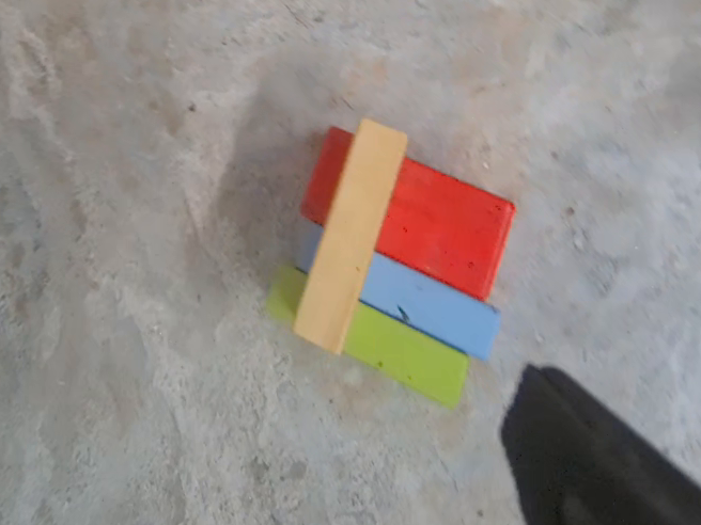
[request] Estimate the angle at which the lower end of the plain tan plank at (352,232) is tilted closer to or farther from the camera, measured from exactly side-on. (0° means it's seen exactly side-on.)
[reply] 2° farther
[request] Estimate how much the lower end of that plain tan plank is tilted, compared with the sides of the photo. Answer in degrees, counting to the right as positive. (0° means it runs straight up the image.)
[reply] -17
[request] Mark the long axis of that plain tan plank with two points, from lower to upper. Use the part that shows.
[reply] (317,345) and (385,125)
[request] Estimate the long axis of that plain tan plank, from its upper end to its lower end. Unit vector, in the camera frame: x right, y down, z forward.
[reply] (-0.35, 0.93, 0.06)
